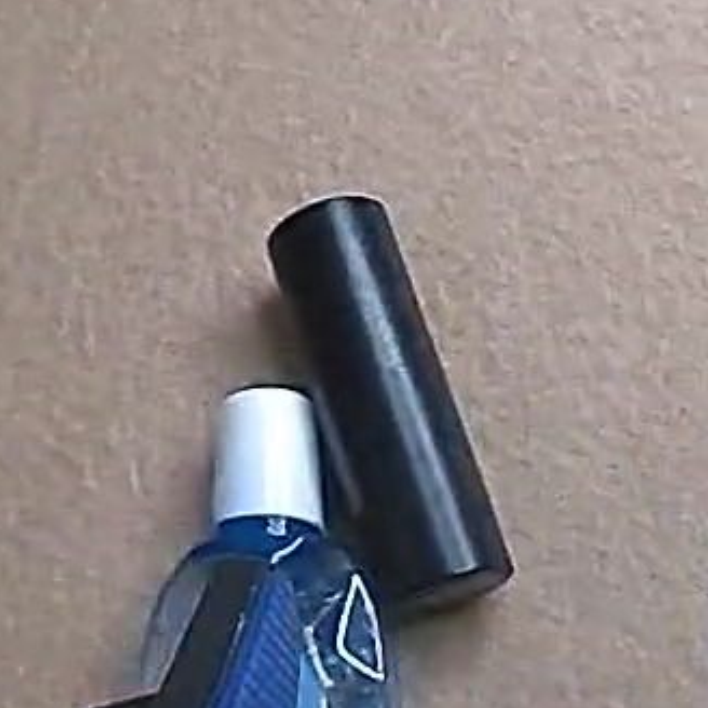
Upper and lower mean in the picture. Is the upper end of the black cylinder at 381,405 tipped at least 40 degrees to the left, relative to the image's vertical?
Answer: No.
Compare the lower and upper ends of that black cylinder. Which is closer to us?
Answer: The lower end.
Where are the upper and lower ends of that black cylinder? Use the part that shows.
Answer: 317,199 and 447,610
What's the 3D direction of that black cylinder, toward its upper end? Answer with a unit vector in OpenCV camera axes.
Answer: [-0.28, -0.90, 0.34]
